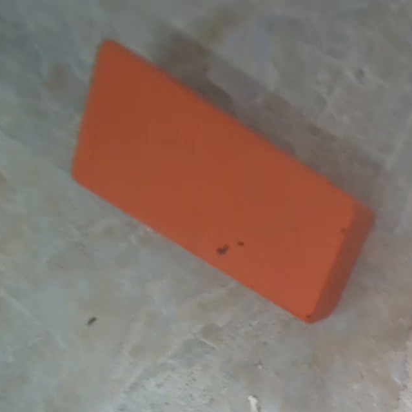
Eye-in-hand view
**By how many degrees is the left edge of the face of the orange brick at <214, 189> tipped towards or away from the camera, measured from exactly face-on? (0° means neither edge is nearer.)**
away from the camera by 32°

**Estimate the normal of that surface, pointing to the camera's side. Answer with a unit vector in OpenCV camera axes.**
[-0.54, -0.03, -0.84]

